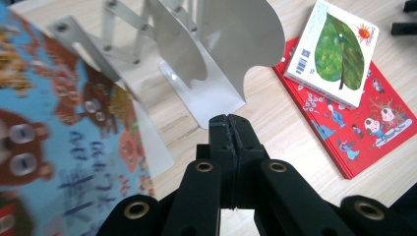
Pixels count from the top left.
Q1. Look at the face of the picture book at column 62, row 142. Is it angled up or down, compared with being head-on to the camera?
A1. Up

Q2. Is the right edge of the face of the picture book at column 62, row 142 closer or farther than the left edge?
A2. Farther

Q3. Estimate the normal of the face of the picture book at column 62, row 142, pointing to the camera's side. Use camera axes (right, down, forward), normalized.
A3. x=0.95, y=-0.31, z=-0.01

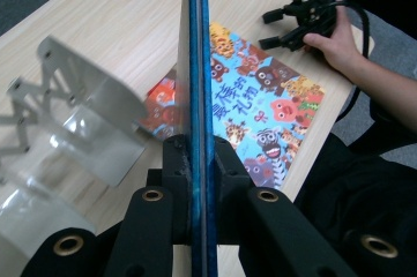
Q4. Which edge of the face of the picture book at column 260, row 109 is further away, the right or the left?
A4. The right edge

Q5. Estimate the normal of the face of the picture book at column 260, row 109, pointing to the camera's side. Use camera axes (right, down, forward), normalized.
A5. x=0.24, y=-0.34, z=-0.91

